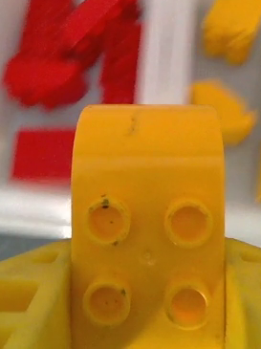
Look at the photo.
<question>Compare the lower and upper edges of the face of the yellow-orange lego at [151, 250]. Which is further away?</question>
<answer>The lower edge.</answer>
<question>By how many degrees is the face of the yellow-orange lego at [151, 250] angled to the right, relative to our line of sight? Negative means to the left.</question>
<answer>0</answer>
